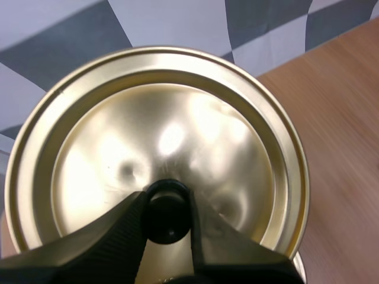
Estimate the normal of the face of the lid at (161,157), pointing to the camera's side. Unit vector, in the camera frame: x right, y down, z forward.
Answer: x=0.05, y=-0.04, z=-1.00
